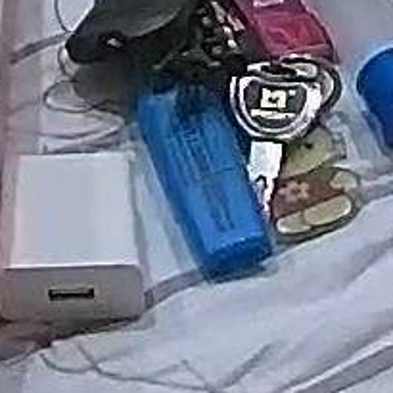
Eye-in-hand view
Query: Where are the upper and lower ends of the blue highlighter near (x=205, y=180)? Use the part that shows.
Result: (x=164, y=84) and (x=246, y=276)
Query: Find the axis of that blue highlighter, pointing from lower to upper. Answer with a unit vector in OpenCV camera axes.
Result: [-0.27, -0.67, 0.69]
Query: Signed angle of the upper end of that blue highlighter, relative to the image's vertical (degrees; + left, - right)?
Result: 23
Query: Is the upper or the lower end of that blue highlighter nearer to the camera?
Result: lower
